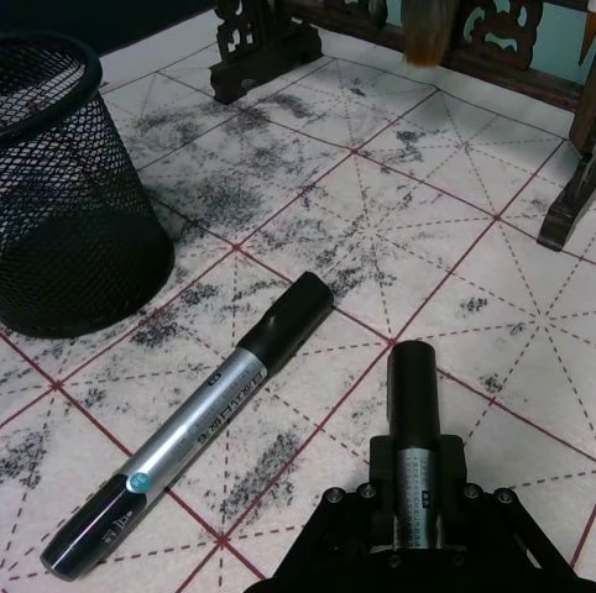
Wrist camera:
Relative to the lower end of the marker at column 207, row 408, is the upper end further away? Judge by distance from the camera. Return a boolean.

True

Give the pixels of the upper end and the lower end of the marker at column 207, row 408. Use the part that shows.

column 324, row 284 and column 52, row 573

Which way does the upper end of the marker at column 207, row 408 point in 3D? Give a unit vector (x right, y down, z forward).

[0.63, -0.66, 0.41]

